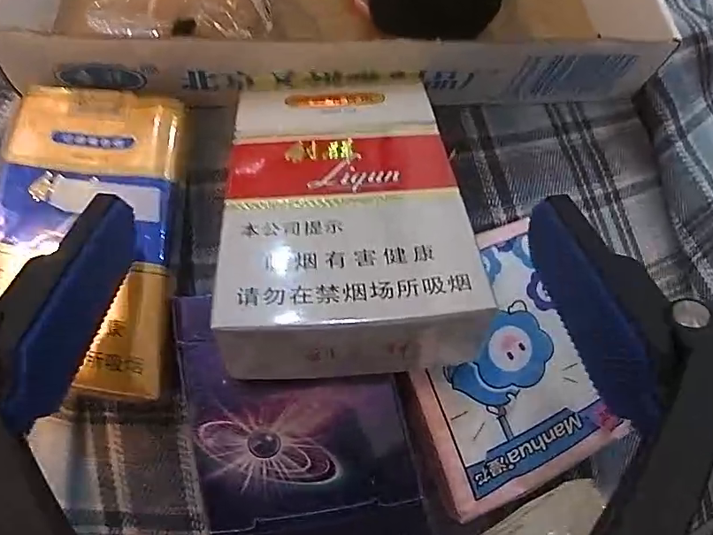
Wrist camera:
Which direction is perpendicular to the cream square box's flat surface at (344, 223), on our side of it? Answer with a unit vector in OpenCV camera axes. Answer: x=0.02, y=-0.60, z=-0.80
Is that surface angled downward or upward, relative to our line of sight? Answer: up
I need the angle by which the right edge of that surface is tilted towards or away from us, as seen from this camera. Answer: 0°
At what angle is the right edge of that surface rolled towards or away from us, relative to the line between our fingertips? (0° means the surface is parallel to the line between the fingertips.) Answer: towards by 1°
